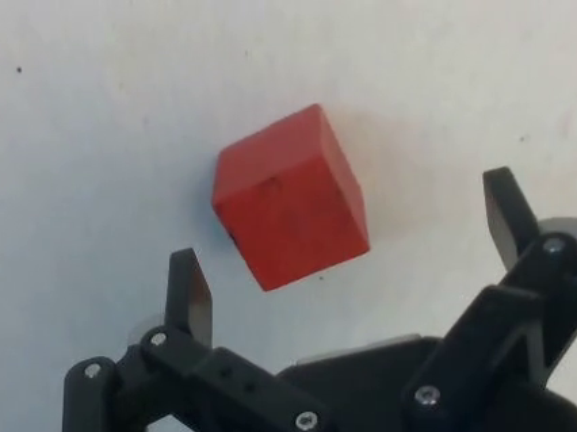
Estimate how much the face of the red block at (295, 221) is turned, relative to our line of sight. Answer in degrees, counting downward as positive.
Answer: 30
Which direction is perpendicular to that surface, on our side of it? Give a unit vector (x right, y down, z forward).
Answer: (0.02, 0.50, -0.87)
